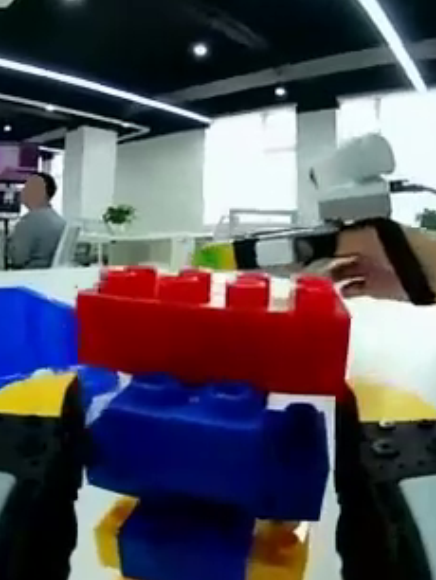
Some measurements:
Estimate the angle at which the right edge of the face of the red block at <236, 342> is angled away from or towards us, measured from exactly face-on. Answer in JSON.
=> {"direction": "towards", "degrees": 10}
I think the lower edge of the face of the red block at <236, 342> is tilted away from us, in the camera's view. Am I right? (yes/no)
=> Yes.
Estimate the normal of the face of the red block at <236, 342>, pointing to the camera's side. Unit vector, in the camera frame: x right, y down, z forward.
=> [-0.20, 0.17, -0.96]
